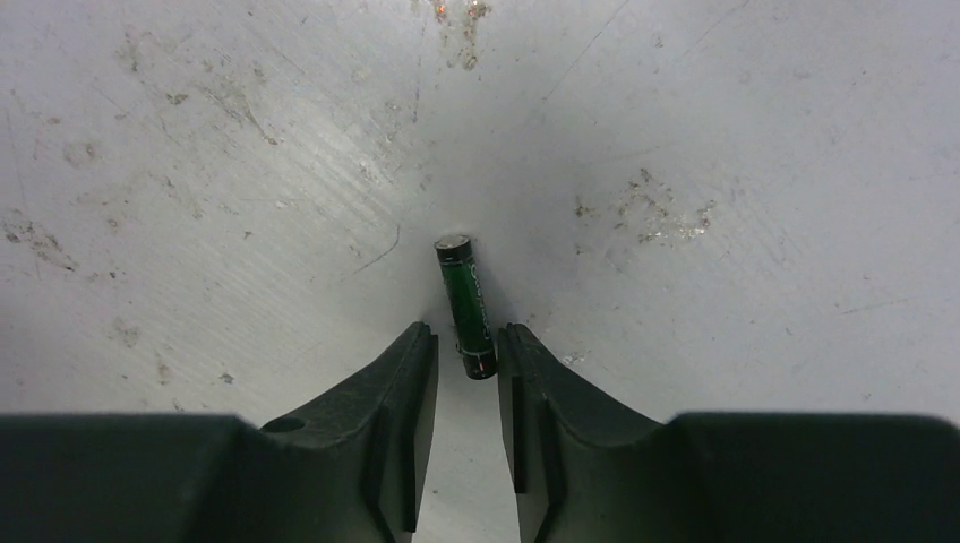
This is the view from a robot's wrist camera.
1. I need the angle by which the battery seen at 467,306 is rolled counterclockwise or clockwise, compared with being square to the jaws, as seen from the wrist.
13° counterclockwise.
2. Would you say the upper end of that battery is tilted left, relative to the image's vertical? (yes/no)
Yes.
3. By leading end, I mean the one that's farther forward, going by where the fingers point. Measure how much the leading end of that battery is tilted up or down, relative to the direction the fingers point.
61° up.
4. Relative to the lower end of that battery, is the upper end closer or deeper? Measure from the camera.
Closer.
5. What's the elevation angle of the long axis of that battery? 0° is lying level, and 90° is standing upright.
3°.
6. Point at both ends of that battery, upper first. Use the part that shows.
450,234 and 483,378
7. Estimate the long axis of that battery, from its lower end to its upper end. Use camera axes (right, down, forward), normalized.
x=-0.20, y=-0.92, z=-0.35
